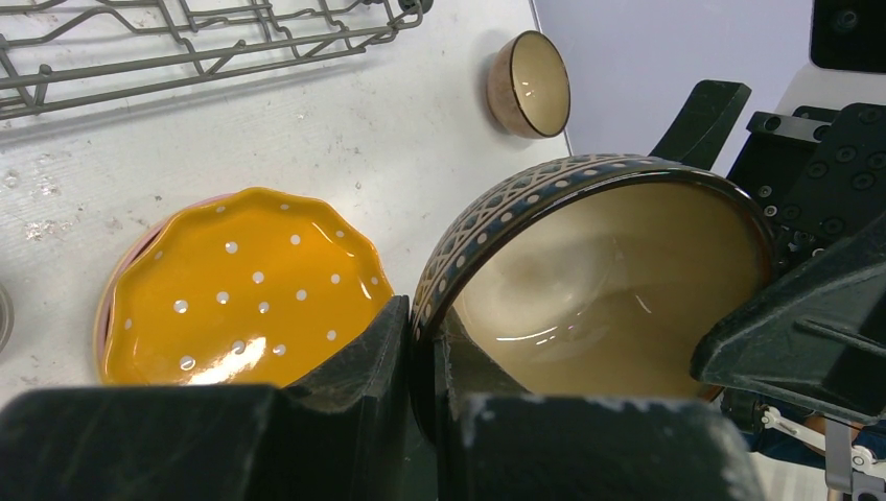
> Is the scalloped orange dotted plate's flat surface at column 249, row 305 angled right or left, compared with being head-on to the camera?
Right
